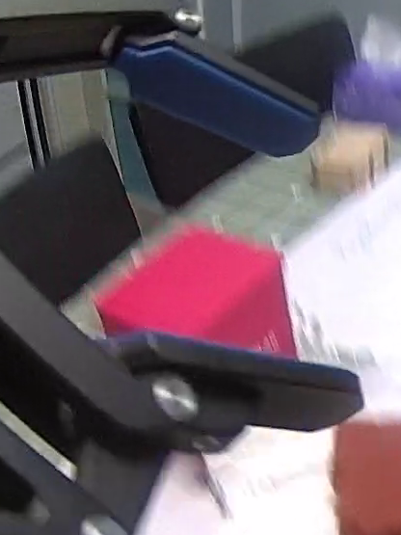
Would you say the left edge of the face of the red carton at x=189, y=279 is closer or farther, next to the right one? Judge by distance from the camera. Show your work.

Normal (right, down, forward): [-0.23, -0.83, -0.51]
Result: Farther

